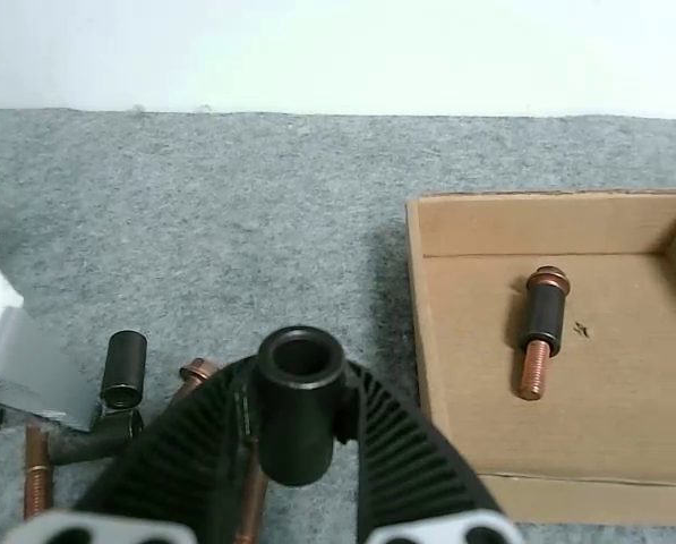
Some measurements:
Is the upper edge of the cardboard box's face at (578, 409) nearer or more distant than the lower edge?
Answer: More distant
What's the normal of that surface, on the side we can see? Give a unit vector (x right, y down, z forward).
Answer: [-0.04, -0.73, -0.68]
